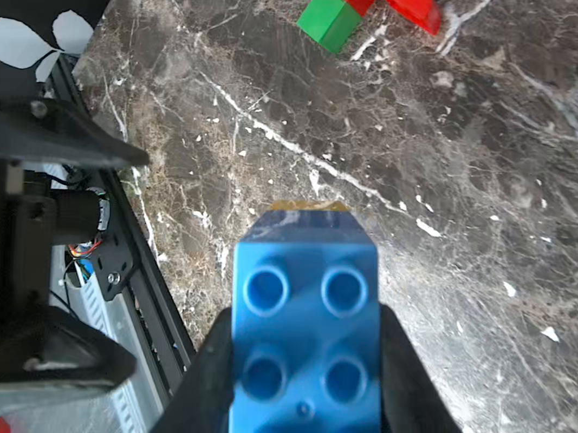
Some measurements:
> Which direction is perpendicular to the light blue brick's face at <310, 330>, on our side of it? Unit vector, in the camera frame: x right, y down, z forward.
x=-0.04, y=0.07, z=-1.00
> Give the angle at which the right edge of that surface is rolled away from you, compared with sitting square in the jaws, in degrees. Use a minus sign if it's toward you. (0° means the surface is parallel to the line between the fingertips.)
0
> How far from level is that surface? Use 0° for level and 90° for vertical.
32°
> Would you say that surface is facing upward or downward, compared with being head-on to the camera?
Down
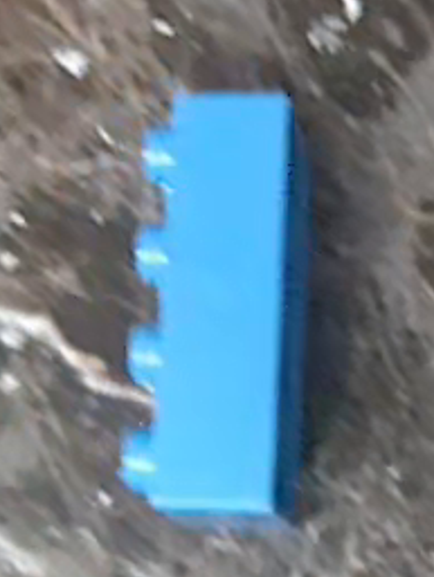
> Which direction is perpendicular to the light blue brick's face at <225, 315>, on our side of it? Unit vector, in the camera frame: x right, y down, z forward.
x=-0.16, y=-0.22, z=-0.96
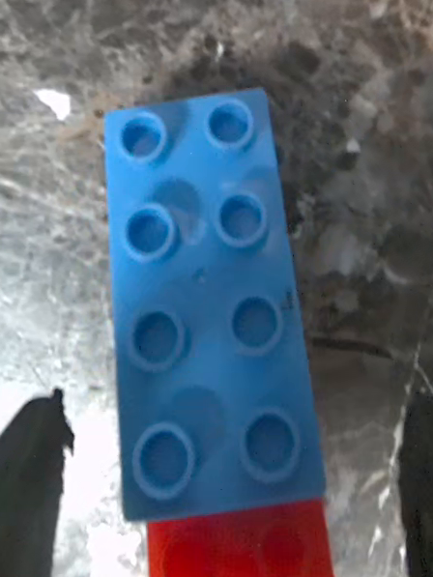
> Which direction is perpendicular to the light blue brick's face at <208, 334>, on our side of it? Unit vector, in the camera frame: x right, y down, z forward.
x=-0.04, y=-0.08, z=-1.00
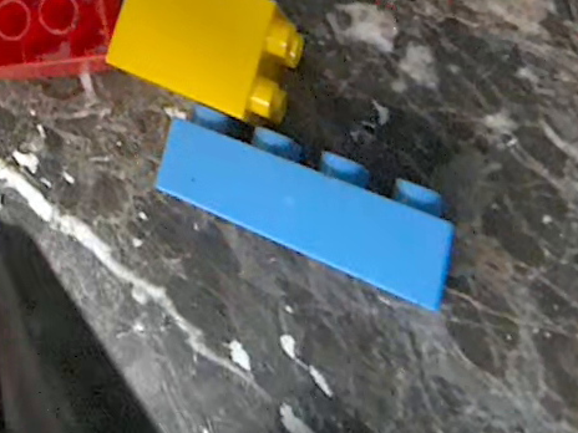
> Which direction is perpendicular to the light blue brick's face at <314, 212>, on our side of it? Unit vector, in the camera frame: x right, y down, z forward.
x=-0.13, y=0.00, z=-0.99
